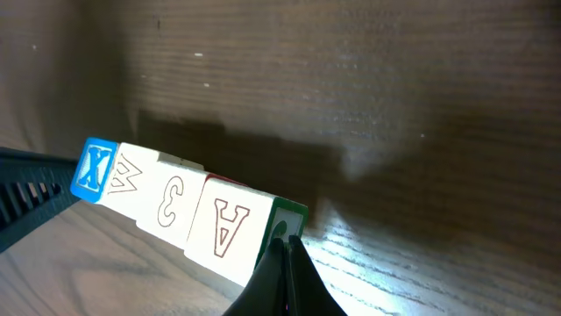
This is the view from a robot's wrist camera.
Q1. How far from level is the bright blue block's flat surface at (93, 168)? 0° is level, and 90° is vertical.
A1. 14°

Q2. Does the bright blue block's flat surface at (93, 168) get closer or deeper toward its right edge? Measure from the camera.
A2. Closer

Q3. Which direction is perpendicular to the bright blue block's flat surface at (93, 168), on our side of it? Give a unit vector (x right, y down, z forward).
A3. [-0.40, -0.21, -0.89]

